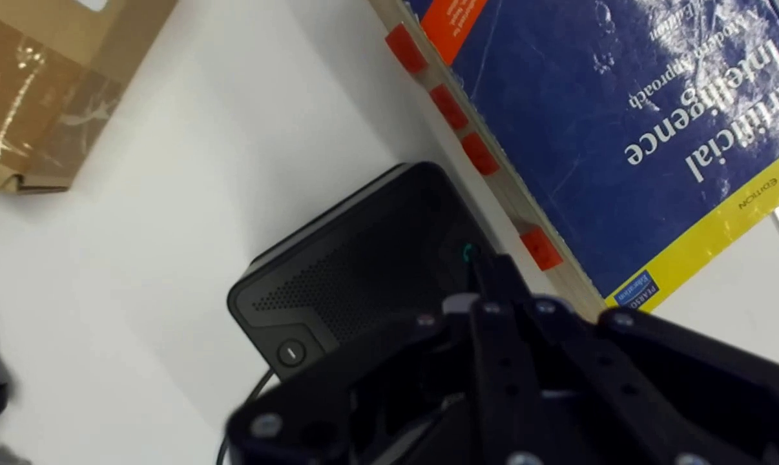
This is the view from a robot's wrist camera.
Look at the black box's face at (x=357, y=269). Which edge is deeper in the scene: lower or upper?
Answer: The lower edge
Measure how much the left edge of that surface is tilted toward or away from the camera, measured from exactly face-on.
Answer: Toward the camera by 3°
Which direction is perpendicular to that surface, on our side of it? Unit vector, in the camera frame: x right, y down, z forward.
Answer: x=0.11, y=0.07, z=-0.99
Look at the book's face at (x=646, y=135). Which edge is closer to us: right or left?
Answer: The left edge
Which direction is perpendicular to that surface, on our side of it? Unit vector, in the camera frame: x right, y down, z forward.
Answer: x=0.12, y=0.09, z=-0.99
